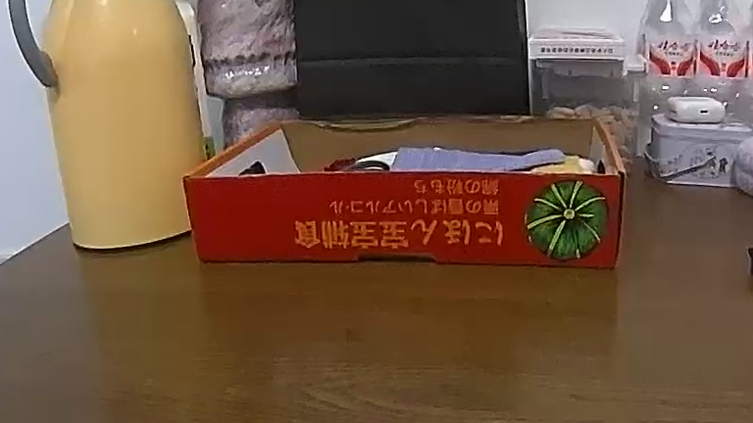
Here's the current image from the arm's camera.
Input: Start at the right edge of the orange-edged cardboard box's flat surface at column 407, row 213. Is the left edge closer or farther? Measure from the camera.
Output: farther
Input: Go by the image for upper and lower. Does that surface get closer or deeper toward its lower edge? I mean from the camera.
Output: deeper
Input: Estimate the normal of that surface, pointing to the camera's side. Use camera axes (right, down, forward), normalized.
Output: x=-0.20, y=0.34, z=-0.92
